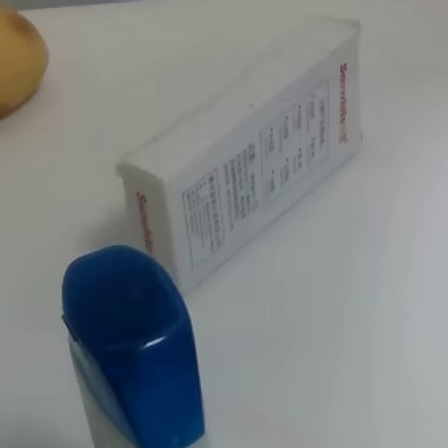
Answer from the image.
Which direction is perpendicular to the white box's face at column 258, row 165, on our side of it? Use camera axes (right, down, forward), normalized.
(0.75, 0.41, -0.52)
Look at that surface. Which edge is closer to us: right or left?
Left.
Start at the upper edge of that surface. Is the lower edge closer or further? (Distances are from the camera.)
Further.
